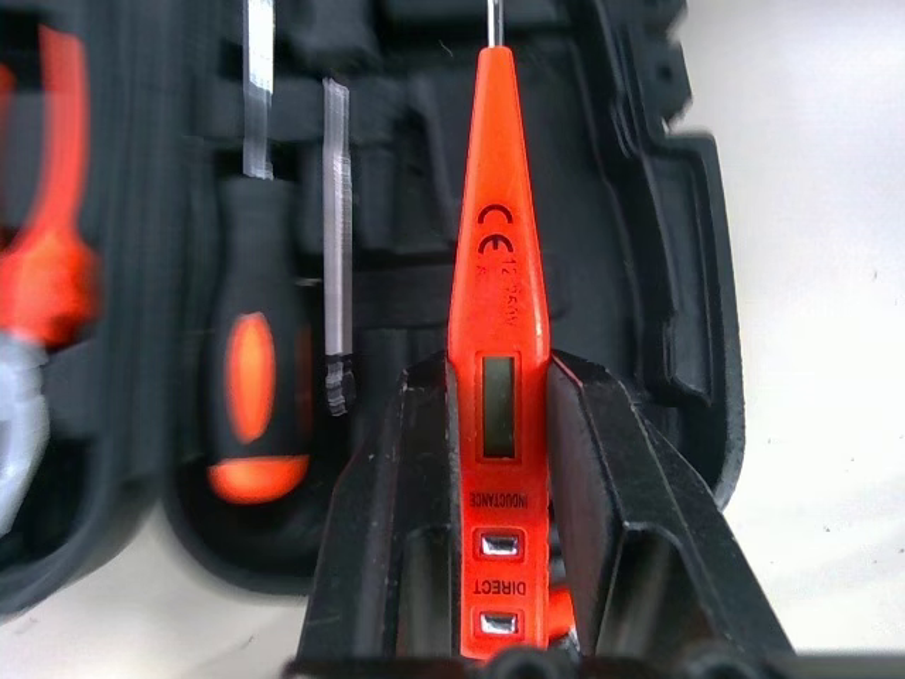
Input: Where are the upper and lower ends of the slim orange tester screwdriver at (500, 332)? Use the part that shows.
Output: (489, 0) and (510, 658)
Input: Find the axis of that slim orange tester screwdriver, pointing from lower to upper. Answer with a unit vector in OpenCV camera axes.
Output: x=-0.03, y=-1.00, z=0.02
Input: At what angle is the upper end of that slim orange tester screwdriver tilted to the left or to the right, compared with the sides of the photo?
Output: left by 2°
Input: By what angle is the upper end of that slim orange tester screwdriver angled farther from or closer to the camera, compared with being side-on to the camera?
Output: farther by 2°
